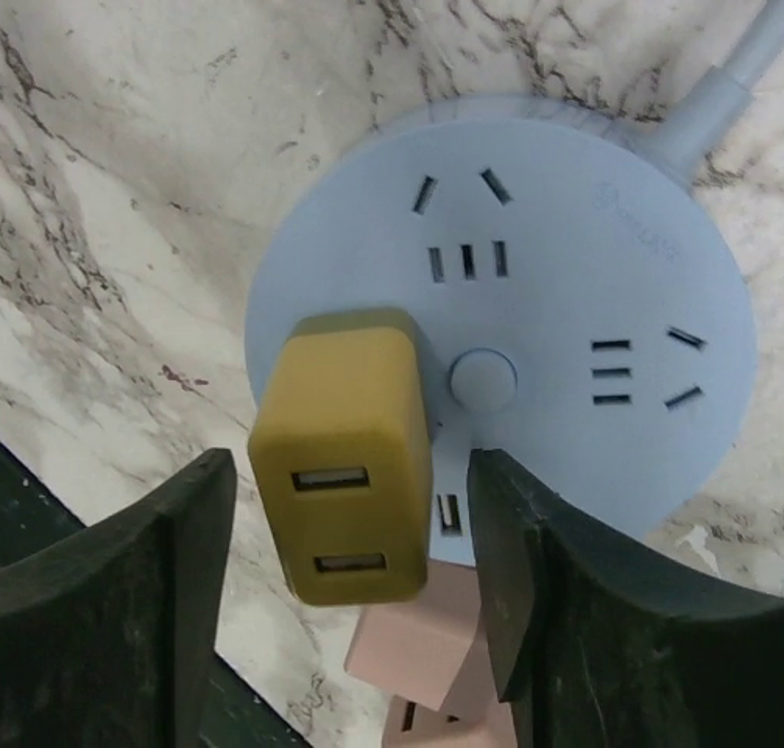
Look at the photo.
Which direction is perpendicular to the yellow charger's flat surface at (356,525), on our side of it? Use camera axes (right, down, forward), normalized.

(-0.05, 0.45, -0.89)

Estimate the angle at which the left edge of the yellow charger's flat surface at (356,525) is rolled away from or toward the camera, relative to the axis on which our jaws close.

Away from the camera by 4 degrees

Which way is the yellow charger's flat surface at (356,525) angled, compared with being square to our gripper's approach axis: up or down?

Up

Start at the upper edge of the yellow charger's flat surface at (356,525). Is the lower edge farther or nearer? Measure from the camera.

Farther

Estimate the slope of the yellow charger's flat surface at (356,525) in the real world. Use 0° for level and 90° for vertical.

8 degrees

